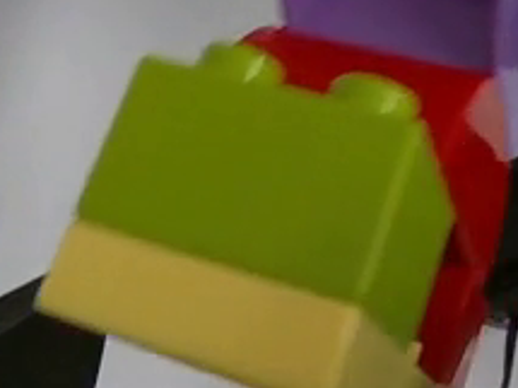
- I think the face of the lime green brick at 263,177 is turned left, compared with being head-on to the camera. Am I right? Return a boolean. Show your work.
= Normal (right, down, forward): [-0.28, -0.31, -0.91]
Result: True
